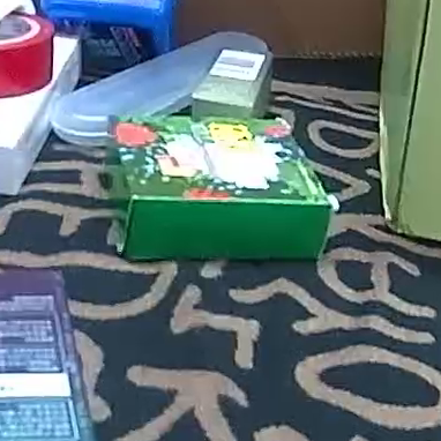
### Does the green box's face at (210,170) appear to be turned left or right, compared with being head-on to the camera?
right

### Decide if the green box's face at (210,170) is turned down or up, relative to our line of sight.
up

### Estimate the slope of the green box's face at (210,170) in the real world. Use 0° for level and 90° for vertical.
1 deg

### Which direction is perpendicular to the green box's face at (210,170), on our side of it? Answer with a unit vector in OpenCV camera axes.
x=0.14, y=-0.85, z=-0.51

